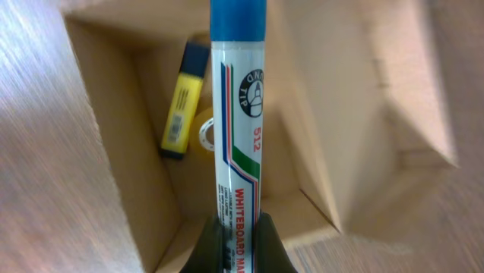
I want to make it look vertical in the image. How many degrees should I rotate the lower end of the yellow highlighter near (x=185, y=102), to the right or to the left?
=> turn it 14 deg right
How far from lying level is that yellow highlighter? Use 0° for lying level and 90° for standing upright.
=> 0 deg
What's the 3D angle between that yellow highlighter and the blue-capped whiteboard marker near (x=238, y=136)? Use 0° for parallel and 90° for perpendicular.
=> 20 deg
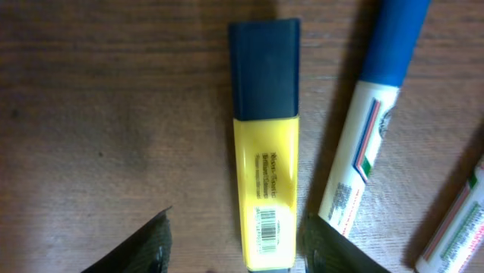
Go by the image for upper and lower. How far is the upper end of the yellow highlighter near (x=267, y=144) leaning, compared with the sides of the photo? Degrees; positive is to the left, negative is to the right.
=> 1
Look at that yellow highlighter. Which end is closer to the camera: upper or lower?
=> upper
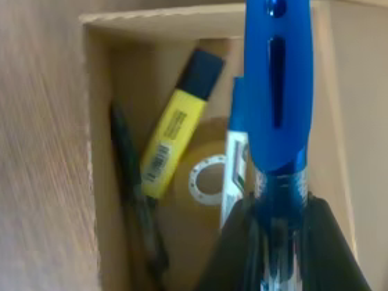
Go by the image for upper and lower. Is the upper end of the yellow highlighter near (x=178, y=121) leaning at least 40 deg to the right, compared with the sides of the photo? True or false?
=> false
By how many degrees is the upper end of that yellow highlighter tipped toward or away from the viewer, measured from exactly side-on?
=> 1 deg toward
